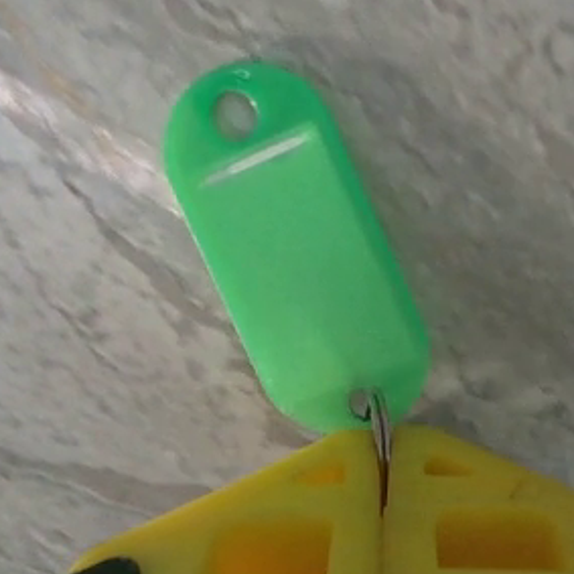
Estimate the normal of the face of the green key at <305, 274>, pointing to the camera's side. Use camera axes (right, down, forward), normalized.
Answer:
(-0.19, 0.30, -0.94)
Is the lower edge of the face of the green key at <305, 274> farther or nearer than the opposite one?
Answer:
Farther
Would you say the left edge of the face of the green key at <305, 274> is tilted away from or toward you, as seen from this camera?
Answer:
Away from me
